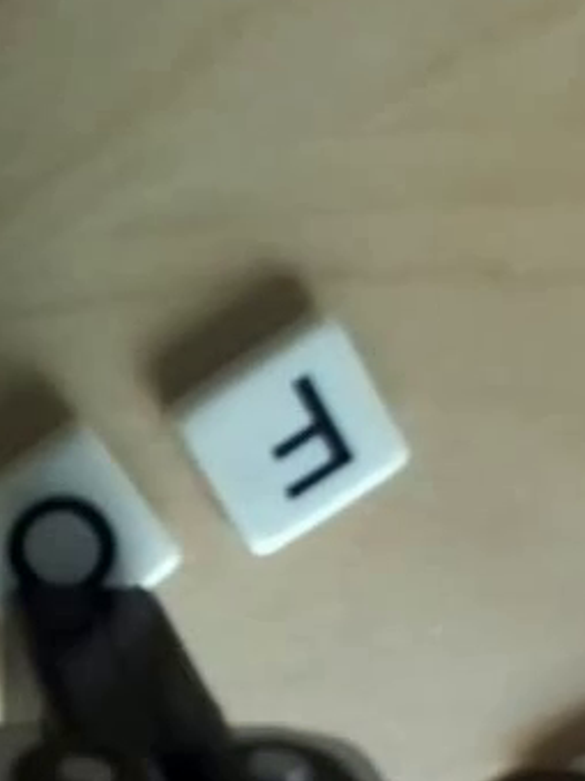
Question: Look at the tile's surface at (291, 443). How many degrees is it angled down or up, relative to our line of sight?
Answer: down by 19 degrees

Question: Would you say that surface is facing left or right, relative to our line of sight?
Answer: right

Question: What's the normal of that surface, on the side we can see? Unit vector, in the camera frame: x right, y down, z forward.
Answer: x=0.37, y=0.28, z=-0.88

